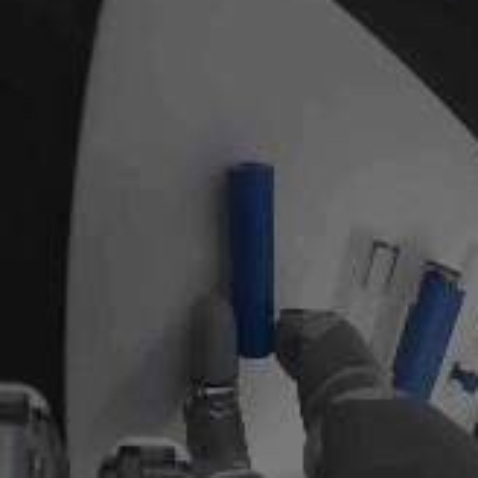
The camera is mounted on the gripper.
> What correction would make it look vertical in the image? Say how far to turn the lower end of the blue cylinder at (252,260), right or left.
Turn it left by 2°.
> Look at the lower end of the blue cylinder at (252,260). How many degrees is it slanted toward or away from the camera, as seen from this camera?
Away by 24°.
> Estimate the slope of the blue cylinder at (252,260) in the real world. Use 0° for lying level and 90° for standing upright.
5°.
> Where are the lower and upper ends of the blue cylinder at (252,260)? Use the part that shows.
(256,357) and (248,161)
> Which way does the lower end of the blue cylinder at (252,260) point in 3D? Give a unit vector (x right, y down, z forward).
(0.06, 0.93, 0.35)
